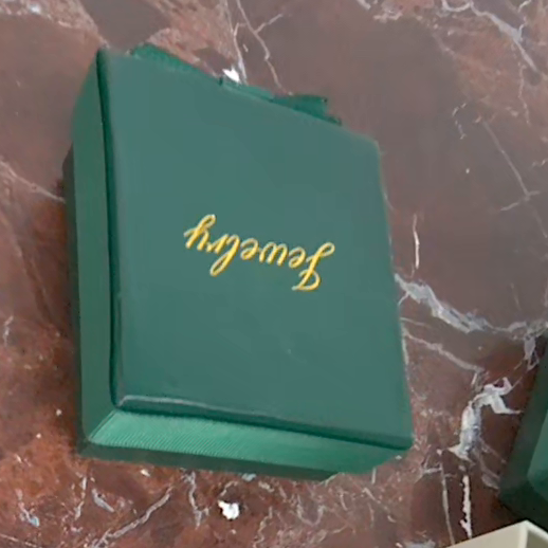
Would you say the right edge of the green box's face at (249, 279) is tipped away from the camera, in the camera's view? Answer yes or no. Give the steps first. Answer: Normal (right, down, forward): x=0.56, y=-0.51, z=-0.65
Result: Yes
